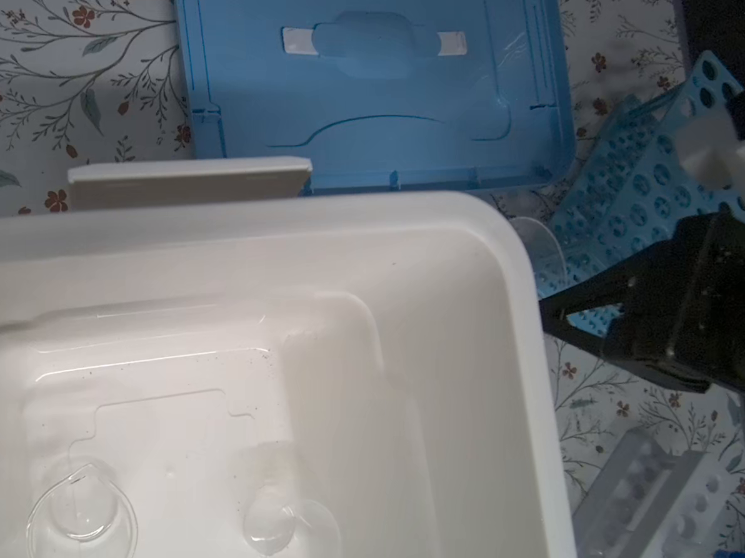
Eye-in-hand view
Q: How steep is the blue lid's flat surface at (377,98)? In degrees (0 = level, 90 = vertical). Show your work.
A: Normal (right, down, forward): [0.57, -0.22, -0.79]
Up: [0.57, -0.23, -0.79]
Result: 0°
